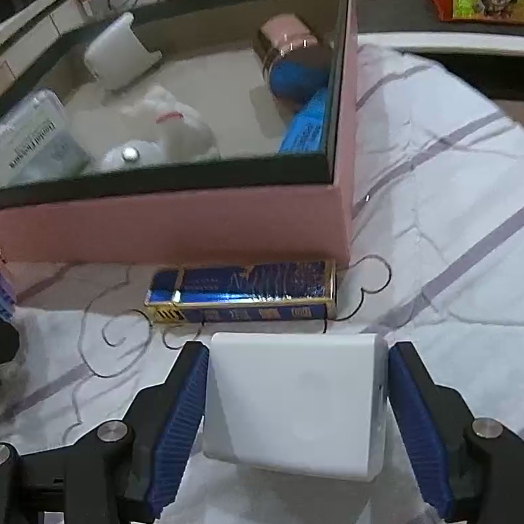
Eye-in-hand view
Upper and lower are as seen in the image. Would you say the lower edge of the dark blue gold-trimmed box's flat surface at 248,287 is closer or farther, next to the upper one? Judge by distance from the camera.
closer
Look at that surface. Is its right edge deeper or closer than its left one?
closer
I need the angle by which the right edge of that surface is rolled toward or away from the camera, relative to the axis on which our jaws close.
toward the camera by 8 degrees
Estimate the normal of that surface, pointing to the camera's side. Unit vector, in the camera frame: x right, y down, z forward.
(-0.21, -0.60, -0.78)
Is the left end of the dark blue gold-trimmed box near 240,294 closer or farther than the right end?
farther
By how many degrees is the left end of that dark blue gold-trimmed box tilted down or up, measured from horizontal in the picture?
down by 4 degrees
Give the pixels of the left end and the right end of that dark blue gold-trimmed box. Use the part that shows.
143,300 and 336,286
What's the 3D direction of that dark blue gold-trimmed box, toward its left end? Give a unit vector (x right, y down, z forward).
(-0.97, 0.09, 0.21)
